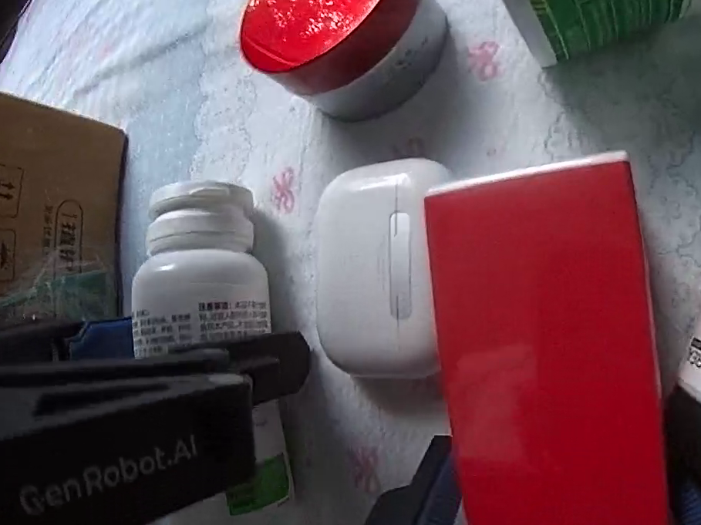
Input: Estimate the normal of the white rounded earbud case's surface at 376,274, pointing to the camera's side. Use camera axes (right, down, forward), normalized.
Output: (-0.55, -0.09, -0.83)
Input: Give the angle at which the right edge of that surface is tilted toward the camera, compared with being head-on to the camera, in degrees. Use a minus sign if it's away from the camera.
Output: 30
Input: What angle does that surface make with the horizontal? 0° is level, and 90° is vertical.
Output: 1 degree
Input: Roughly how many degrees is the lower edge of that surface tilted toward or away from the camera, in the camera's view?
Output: Toward by 5 degrees
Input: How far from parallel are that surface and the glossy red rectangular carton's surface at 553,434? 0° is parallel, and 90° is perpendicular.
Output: 3 degrees
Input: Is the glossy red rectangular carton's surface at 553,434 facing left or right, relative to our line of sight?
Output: Left
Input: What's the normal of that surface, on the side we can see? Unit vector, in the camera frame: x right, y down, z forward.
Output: (-0.57, -0.05, -0.82)
